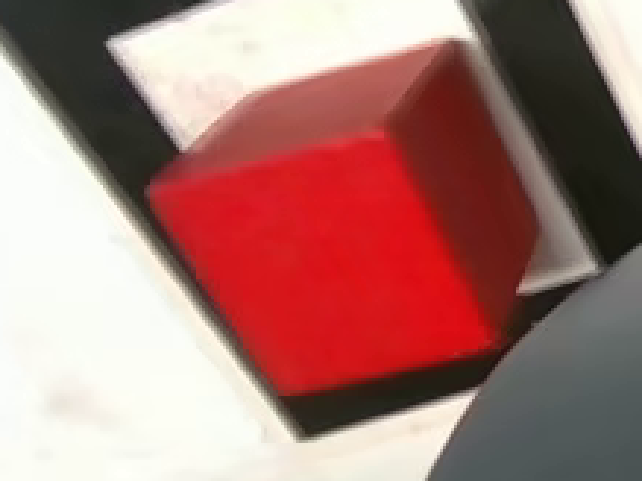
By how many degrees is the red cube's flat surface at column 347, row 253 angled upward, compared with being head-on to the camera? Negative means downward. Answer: -31
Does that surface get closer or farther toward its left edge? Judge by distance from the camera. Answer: Farther.
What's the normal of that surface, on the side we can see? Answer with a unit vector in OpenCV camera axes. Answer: (-0.34, 0.48, -0.81)
